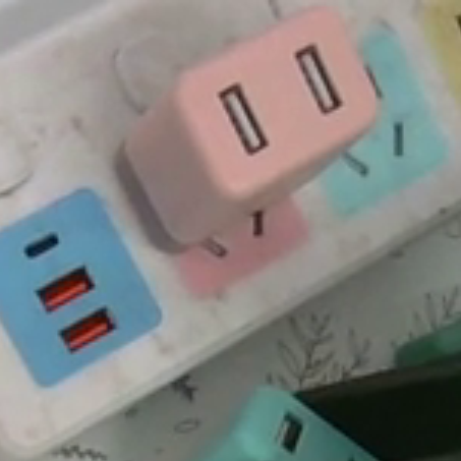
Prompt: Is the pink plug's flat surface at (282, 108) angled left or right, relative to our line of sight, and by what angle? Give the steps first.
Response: Normal (right, down, forward): [0.34, -0.25, -0.91]
Result: Right by 23 degrees.

